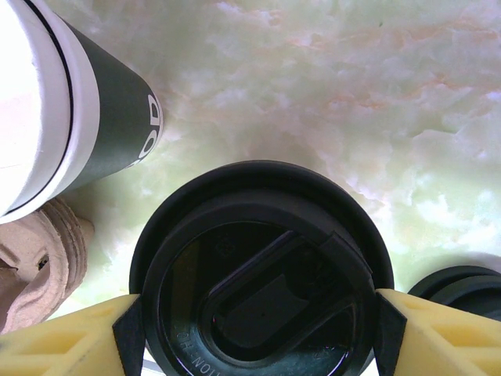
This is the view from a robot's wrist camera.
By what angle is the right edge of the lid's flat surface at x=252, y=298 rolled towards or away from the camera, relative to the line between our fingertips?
towards by 5°
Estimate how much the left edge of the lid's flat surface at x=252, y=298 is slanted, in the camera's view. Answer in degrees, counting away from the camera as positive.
6
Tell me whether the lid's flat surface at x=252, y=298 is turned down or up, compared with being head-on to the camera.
down
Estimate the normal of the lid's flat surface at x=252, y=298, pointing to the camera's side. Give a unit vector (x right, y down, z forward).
[-0.09, 0.19, -0.98]
